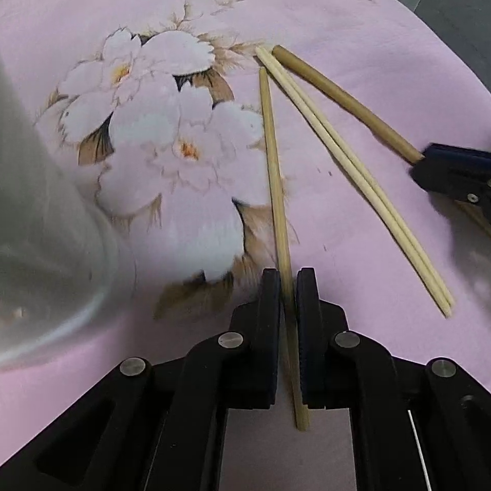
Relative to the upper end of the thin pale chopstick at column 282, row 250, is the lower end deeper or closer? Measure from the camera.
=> closer
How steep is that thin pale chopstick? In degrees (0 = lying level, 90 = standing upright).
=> 2°
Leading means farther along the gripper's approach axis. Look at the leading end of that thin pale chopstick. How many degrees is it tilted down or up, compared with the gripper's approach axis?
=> up by 46°
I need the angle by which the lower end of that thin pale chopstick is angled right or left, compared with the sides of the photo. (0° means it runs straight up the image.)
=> right by 6°
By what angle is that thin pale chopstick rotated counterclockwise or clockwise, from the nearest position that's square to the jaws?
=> counterclockwise by 8°
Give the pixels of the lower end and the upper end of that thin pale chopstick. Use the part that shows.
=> column 302, row 431 and column 263, row 67
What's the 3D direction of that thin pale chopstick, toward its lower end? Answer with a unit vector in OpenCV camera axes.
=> (0.05, 0.94, -0.34)
